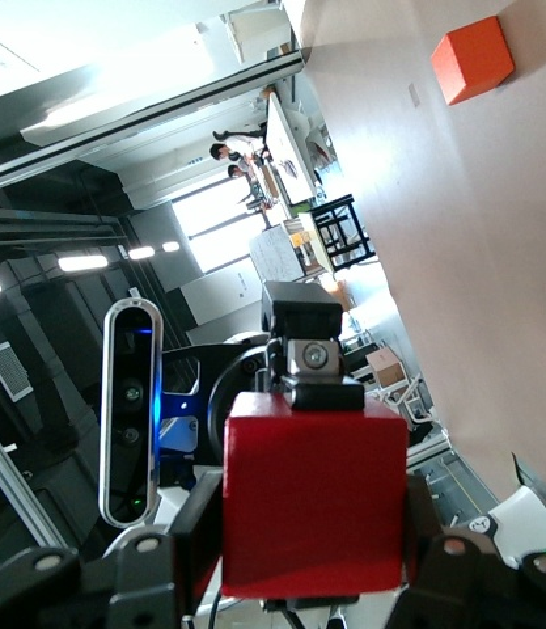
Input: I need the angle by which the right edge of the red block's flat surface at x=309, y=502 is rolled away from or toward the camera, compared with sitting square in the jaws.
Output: away by 6°
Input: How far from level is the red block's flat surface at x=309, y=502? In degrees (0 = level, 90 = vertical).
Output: 88°
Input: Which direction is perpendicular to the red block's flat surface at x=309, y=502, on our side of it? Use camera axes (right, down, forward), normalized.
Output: (-0.03, -0.02, -1.00)
